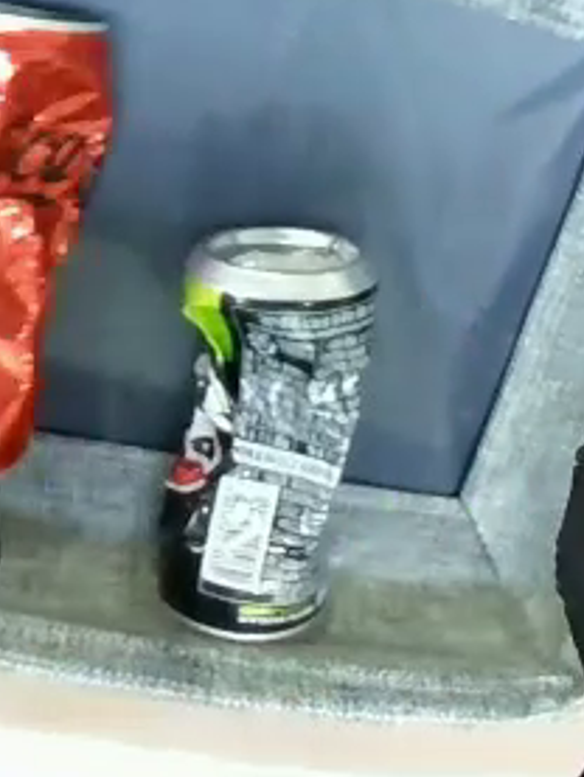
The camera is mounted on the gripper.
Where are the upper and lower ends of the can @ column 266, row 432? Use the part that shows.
column 306, row 228 and column 224, row 636

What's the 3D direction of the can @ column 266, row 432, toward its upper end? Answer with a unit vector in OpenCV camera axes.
x=0.18, y=-0.92, z=-0.35

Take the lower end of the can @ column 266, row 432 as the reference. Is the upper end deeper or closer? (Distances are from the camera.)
Closer

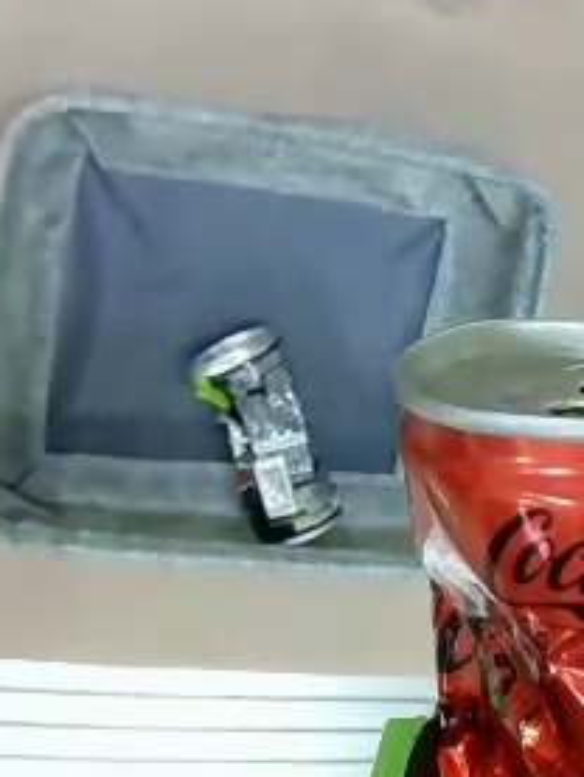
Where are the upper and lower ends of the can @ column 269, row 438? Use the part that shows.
column 233, row 332 and column 305, row 543

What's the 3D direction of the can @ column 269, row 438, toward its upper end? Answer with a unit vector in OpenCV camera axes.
x=-0.31, y=-0.93, z=-0.21

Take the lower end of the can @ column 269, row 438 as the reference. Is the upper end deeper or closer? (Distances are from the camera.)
Closer

